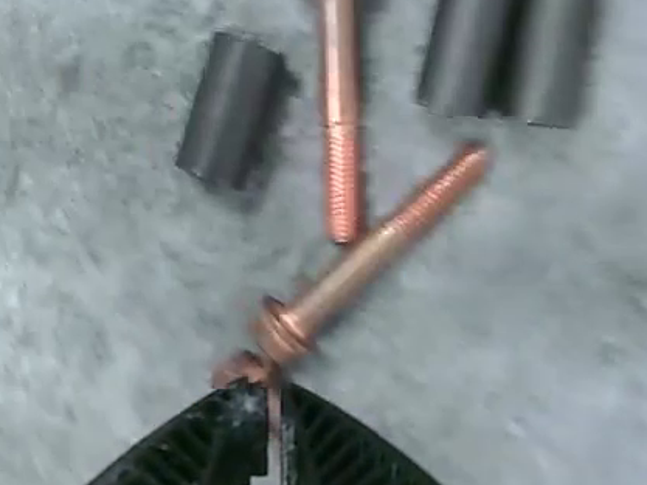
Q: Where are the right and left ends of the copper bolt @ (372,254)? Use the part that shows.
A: (485,150) and (263,353)
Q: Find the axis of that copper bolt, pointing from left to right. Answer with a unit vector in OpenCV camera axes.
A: (0.73, -0.68, -0.09)
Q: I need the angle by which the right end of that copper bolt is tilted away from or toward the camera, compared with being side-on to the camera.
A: 3° toward
